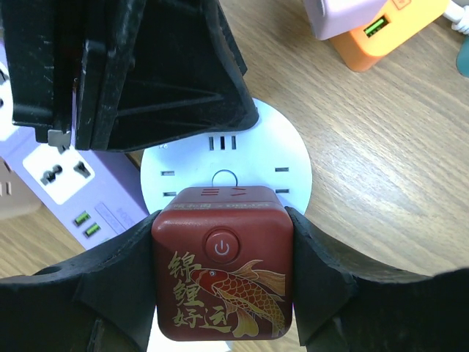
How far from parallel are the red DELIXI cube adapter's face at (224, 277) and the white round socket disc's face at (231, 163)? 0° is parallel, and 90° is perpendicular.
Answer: 7°.
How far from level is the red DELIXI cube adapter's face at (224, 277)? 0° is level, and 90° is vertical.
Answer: 9°.
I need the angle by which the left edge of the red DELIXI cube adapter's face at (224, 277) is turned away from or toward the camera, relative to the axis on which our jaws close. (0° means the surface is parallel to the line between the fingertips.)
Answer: 0°.
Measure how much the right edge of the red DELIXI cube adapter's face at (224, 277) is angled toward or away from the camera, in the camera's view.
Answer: 2° toward the camera.
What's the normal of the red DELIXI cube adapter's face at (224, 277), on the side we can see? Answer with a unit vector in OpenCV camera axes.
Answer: (-0.01, 0.06, -1.00)
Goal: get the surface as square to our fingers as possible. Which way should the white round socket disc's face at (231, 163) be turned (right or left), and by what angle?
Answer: Turn it 4° right.
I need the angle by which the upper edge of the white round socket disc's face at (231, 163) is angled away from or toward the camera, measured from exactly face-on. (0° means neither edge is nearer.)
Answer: 8° toward the camera.
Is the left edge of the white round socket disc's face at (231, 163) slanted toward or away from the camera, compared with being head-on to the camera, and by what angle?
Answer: 4° away from the camera.
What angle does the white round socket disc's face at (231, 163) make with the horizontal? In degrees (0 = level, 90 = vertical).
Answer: 5°.
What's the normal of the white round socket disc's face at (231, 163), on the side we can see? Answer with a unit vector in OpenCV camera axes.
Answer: (-0.07, 0.18, -0.98)
